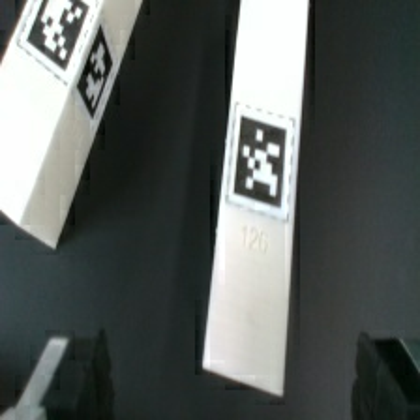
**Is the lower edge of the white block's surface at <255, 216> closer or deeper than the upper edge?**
closer

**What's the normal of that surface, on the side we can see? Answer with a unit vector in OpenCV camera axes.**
x=0.01, y=-0.27, z=-0.96

